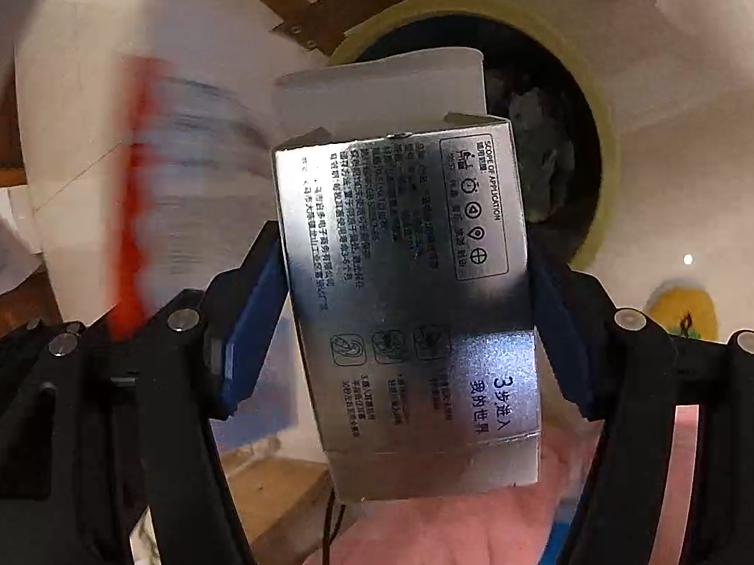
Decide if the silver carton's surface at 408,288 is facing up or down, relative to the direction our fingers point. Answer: Up.
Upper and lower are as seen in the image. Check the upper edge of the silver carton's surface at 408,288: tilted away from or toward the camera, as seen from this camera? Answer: Toward.
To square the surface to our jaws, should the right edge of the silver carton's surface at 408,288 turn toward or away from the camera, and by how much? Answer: Turn it toward the camera by 2°.
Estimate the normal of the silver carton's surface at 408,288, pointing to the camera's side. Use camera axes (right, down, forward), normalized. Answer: (-0.02, 0.19, -0.98)
